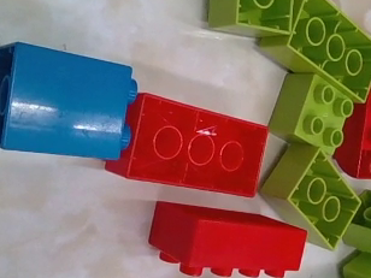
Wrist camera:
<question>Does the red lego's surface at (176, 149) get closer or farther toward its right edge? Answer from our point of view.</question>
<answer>Farther.</answer>
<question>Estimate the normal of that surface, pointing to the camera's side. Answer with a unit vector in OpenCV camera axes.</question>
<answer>x=0.55, y=0.19, z=-0.81</answer>
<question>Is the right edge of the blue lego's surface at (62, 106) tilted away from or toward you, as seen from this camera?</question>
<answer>Away.</answer>
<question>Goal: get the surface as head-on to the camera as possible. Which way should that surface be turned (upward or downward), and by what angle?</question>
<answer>Turn it up by 2°.</answer>
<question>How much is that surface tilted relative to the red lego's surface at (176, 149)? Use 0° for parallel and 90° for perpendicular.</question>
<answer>6°.</answer>
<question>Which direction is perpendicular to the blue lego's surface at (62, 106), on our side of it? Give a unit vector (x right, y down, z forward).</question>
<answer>x=0.56, y=0.09, z=-0.83</answer>
